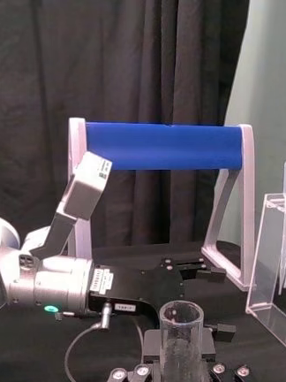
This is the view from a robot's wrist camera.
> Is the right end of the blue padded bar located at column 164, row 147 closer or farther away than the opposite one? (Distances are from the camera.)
Farther away.
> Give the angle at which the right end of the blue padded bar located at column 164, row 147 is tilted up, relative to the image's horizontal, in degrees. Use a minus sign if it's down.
-2
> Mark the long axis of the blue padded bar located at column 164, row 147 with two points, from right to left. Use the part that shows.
column 243, row 151 and column 85, row 144
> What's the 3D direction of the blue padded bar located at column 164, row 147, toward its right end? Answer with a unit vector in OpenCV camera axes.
(0.95, 0.00, 0.30)
